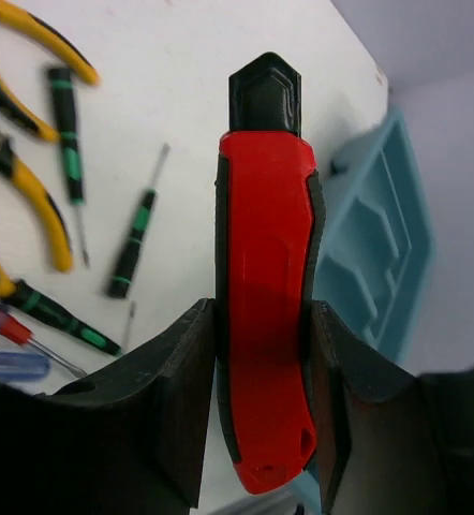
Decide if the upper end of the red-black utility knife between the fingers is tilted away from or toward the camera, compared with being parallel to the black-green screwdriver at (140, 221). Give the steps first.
Ends: upper (261, 53); lower (268, 492)
Axis, lower to upper (right, down, forward): [-0.03, -0.97, -0.23]
Other ends: upper (166, 143); lower (115, 298)
Other axis, lower to upper: [0.19, -0.89, 0.41]
Result: Toward
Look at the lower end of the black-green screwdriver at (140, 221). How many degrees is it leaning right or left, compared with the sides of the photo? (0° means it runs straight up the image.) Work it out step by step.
Ends: lower (115, 298); upper (166, 143)
Result: 18° left
